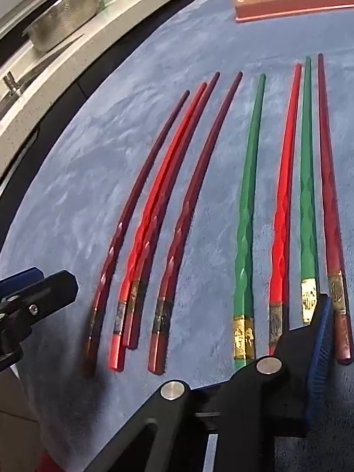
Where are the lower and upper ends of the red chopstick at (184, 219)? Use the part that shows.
(155, 374) and (240, 72)
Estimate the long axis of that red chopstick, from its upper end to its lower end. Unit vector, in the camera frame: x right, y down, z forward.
x=-0.25, y=0.87, z=-0.43
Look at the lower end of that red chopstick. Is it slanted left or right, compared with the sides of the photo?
Left
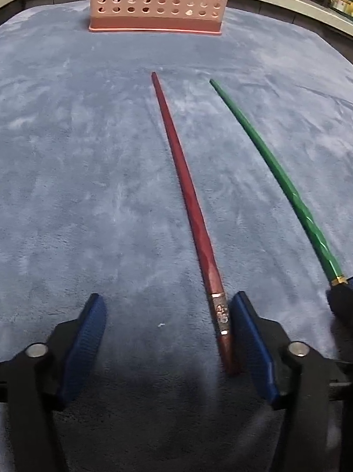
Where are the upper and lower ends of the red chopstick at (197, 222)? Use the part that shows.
(153, 72) and (233, 374)
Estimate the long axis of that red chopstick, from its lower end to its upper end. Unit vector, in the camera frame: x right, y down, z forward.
x=-0.19, y=-0.88, z=0.44
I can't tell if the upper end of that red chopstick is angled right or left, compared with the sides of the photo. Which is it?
Left
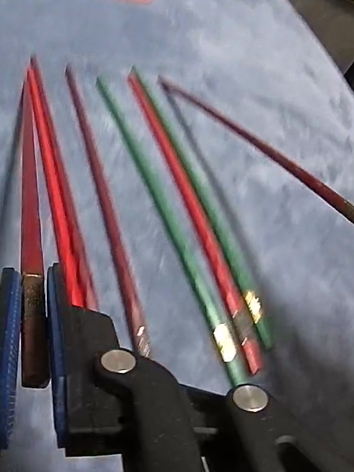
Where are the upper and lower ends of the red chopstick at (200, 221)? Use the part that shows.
(128, 73) and (258, 372)
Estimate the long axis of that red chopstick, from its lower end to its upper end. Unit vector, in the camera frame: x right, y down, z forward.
x=-0.37, y=-0.87, z=0.32
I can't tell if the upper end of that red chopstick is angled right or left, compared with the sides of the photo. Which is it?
Left
